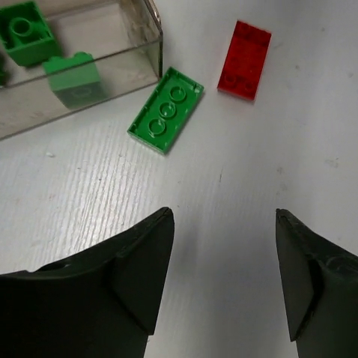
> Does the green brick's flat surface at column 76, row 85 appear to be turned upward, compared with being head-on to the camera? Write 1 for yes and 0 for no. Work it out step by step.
Normal (right, down, forward): [0.43, 0.90, -0.08]
Result: 0
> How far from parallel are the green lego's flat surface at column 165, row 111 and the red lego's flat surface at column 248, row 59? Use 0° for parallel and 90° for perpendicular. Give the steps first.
Normal (right, down, forward): [0.05, -0.14, -0.99]
Other normal: [-0.02, -0.09, -1.00]
Result: 5°.
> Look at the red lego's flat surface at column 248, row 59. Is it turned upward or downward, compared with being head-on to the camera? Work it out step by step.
Normal (right, down, forward): [-0.02, -0.09, -1.00]
Result: Upward.
